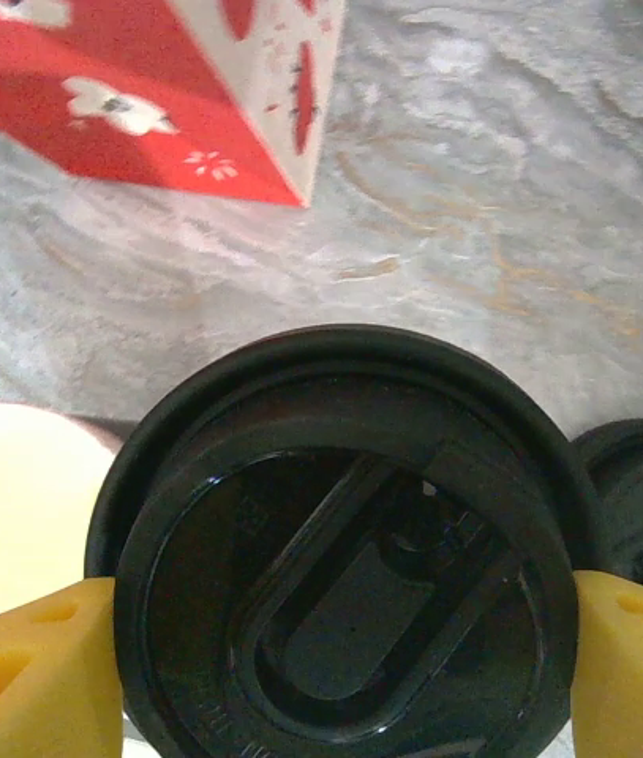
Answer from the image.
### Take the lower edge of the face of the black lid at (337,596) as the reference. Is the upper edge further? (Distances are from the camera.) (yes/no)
No

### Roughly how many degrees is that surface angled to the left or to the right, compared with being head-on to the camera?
Left by 3°

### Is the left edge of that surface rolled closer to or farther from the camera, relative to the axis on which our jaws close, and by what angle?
Farther by 3°

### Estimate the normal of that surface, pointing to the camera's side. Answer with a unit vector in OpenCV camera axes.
[-0.07, 0.17, -0.98]

